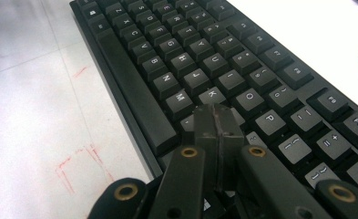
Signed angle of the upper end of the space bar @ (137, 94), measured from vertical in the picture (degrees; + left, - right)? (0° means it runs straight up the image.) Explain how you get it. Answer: Ends: upper (103, 32); lower (167, 149)
Result: 29
